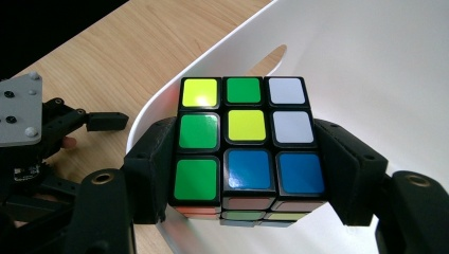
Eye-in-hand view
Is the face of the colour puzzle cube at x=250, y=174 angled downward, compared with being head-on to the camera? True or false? false
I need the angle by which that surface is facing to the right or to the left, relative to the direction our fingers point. to the left by 1 degree
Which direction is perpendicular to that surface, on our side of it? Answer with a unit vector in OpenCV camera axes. [0.00, -0.45, -0.89]
